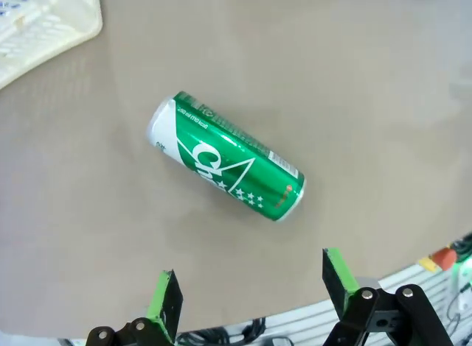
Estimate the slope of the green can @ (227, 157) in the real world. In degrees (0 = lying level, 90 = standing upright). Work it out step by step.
Ends: right (297, 205); left (156, 110)
Axis, left to right (right, down, forward): x=0.82, y=0.55, z=0.13
Up: x=0.07, y=0.15, z=-0.99
Result: 1°
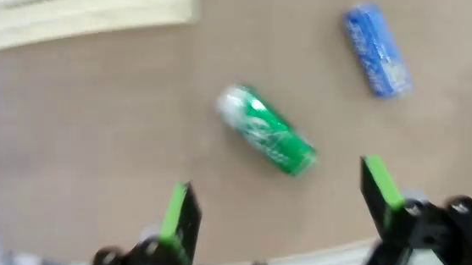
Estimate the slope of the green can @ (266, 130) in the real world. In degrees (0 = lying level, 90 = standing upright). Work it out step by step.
Ends: right (307, 169); left (224, 90)
Axis, left to right (right, down, forward): x=0.72, y=0.69, z=0.04
Up: x=0.06, y=0.07, z=-1.00
Result: 3°
